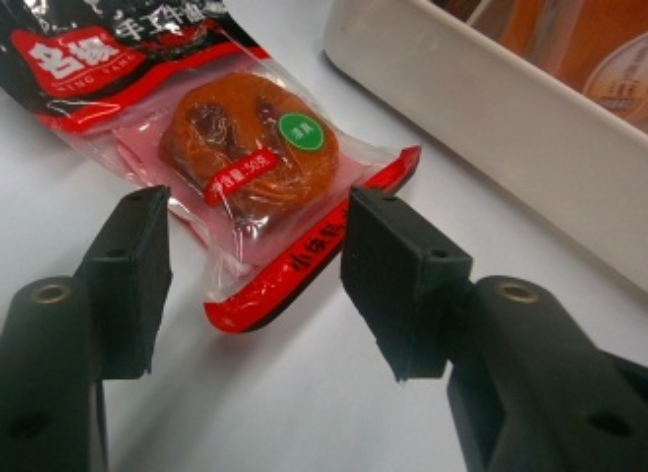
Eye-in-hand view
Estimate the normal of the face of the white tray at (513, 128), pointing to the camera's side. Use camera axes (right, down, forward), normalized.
(-0.58, 0.60, -0.55)
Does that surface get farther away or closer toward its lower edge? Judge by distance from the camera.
farther away
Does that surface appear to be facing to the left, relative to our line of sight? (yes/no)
yes
